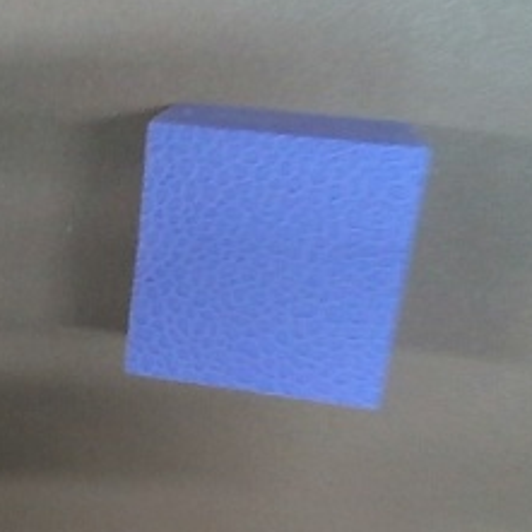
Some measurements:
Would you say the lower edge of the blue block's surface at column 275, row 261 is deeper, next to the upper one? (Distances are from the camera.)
Yes.
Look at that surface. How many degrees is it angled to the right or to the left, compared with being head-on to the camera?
2° left.
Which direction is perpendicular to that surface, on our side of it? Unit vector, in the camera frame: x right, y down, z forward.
(-0.04, 0.23, -0.97)
